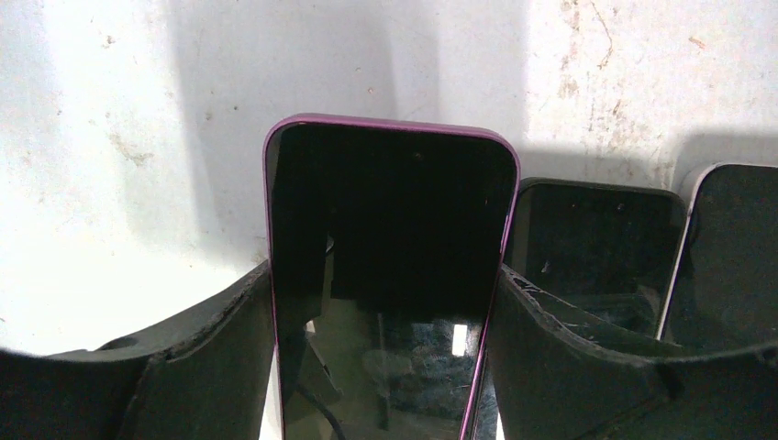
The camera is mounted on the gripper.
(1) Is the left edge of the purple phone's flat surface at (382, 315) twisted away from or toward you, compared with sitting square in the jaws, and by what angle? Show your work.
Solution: Normal (right, down, forward): [0.00, 0.45, -0.89]
Line between the fingertips: [1.00, 0.00, 0.00]
Result: 0°
